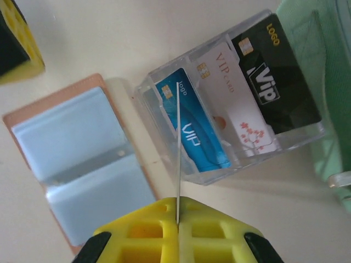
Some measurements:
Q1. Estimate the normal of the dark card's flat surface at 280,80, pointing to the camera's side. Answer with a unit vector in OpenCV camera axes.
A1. [-0.36, 0.27, -0.89]

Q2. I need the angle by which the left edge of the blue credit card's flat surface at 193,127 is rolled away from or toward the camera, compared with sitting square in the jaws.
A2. away by 34 degrees

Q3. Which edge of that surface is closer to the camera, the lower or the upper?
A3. upper

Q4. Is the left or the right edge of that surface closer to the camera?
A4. right

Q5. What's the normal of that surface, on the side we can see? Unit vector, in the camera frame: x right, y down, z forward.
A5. [-0.57, 0.36, -0.74]

